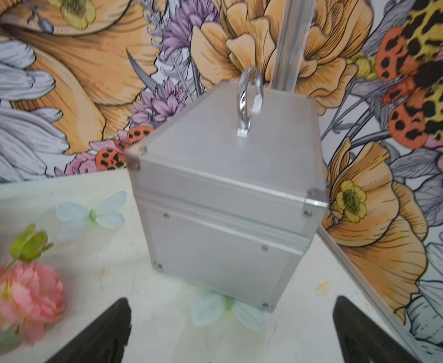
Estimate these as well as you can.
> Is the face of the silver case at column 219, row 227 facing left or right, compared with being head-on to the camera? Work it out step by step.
Normal (right, down, forward): (-0.32, 0.56, -0.77)
Result: left
